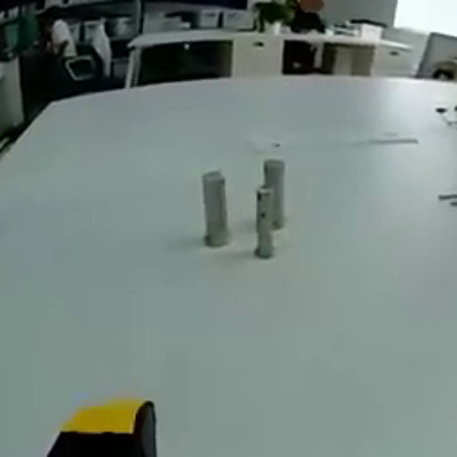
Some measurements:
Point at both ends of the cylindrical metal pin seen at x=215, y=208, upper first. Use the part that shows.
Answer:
x=213, y=170 and x=218, y=246
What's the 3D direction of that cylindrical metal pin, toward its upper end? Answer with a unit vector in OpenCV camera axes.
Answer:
x=-0.06, y=-0.85, z=-0.52
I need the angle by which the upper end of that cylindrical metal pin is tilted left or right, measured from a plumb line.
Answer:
0°
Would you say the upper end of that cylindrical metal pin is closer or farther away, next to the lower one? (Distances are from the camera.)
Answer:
closer
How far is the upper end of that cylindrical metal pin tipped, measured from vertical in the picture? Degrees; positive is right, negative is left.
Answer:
-4
